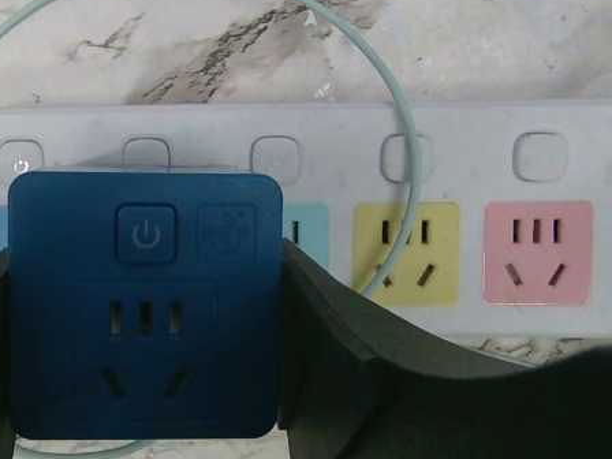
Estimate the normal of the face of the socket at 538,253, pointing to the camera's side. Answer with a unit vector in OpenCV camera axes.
[0.17, 0.14, -0.97]

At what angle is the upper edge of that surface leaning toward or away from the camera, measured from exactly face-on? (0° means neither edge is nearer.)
11° toward the camera

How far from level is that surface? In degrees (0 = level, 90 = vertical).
2°

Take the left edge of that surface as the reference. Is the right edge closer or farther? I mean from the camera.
farther

